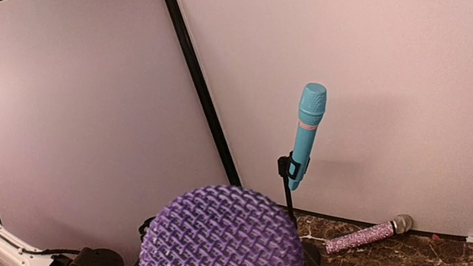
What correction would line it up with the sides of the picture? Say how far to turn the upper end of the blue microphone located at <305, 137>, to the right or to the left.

Turn it 13 degrees to the left.

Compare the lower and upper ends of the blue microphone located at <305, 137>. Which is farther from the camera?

The lower end.

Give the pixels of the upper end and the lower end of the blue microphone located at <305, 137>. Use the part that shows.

<317, 83> and <291, 190>

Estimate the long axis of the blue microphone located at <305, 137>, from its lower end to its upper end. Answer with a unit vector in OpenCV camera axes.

x=0.02, y=-0.78, z=-0.63

